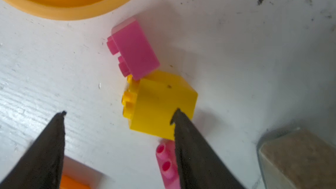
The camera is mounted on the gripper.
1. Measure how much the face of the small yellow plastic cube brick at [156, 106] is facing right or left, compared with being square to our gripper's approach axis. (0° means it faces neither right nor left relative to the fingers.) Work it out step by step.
Normal (right, down, forward): (0.24, 0.36, -0.90)
Fingers: (-0.18, -0.74, 0.64)
Result: right by 1 deg
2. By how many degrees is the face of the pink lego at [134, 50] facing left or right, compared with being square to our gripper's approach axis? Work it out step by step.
Normal (right, down, forward): (0.26, 0.40, -0.88)
Fingers: (-0.18, -0.74, 0.64)
Result: right by 2 deg
